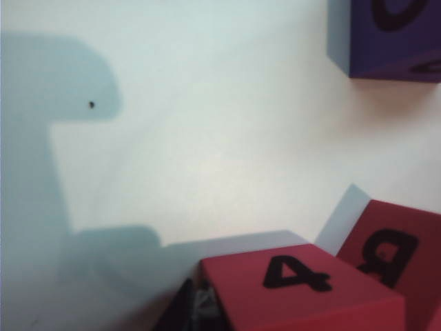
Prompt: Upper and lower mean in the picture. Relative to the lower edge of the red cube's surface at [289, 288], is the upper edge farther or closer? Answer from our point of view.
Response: farther

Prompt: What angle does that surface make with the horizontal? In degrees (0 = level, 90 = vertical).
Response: 90 deg

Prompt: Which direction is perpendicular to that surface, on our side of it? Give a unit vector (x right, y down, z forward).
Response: x=-0.05, y=-1.00, z=-0.06

